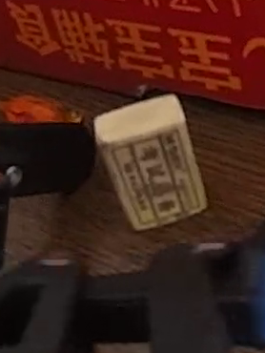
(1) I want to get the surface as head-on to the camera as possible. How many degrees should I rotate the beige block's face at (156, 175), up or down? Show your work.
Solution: Normal (right, down, forward): (0.15, 0.64, -0.75)
Result: Turn it 40° up.
